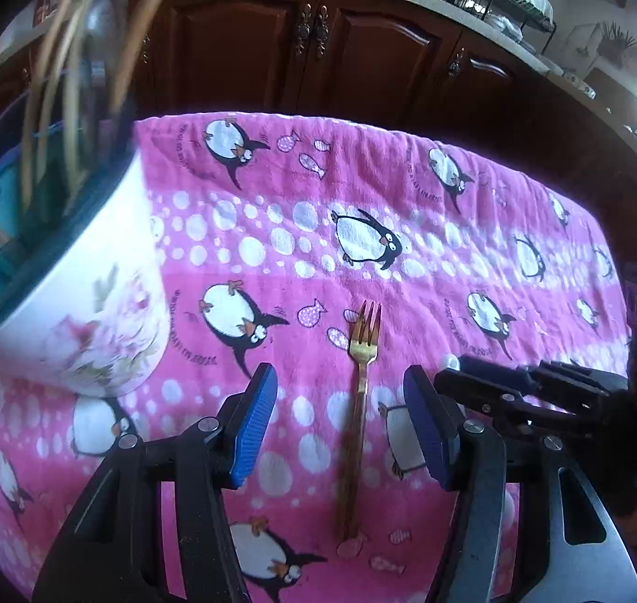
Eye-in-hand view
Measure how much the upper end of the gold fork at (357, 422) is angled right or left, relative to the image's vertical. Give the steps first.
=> Ends: upper (368, 301); lower (342, 541)
Result: Right by 6 deg
